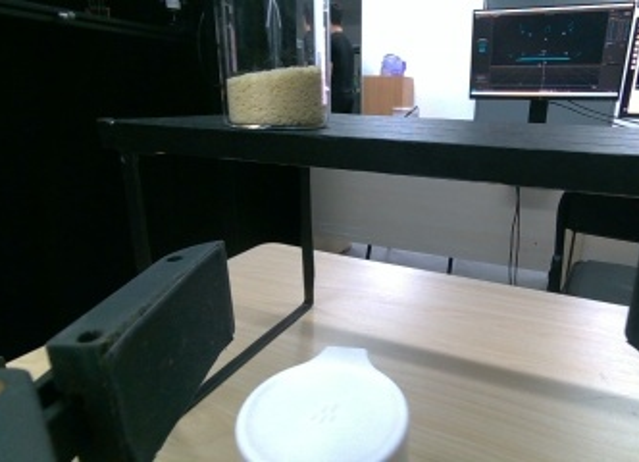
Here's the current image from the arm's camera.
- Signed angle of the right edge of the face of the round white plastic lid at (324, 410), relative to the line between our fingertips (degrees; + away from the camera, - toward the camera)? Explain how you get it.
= Normal (right, down, forward): x=-0.03, y=-0.95, z=-0.30
Line between the fingertips: x=0.99, y=0.01, z=-0.16
Result: 1
